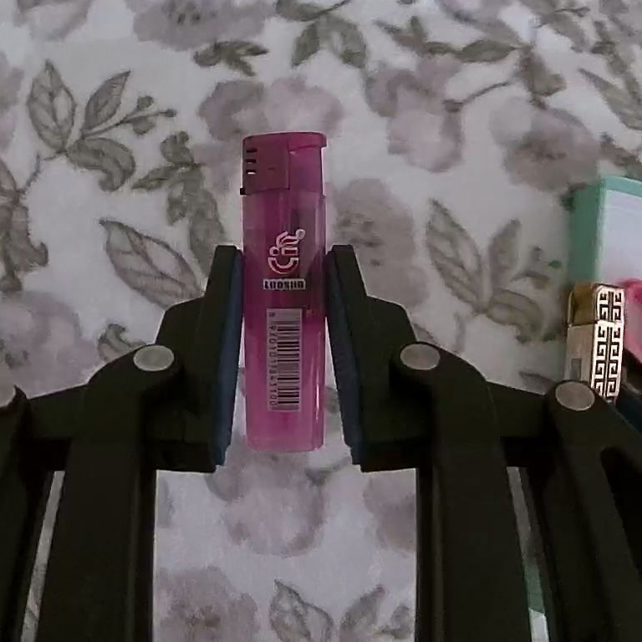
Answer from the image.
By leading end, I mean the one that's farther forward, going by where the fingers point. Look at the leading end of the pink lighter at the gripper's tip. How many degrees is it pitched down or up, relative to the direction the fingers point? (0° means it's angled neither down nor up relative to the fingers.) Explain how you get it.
Ends: upper 280,132; lower 288,451
Axis, lower to upper (right, down, forward): (-0.02, -0.97, -0.24)
Fingers: (-0.09, -0.60, 0.80)
Result: Up by 67°
